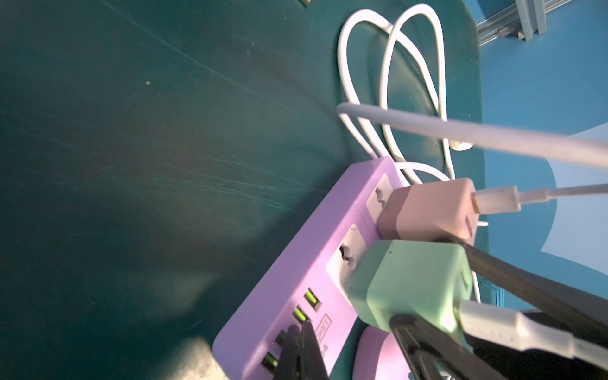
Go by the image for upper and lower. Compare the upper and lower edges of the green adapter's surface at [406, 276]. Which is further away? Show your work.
Normal (right, down, forward): (-0.46, -0.82, -0.34)
Result: upper
